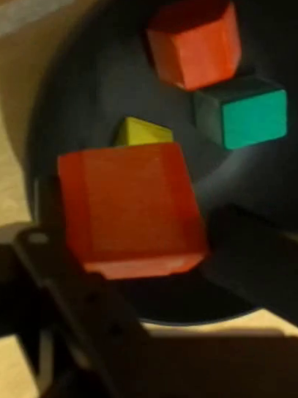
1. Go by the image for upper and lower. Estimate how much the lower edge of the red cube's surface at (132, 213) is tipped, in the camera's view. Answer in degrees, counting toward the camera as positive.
31
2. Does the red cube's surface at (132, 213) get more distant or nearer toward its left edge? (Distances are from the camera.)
Nearer.
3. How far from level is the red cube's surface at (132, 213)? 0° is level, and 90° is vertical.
59°.
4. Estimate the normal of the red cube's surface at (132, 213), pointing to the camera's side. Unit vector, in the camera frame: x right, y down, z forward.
(0.15, -0.53, -0.83)
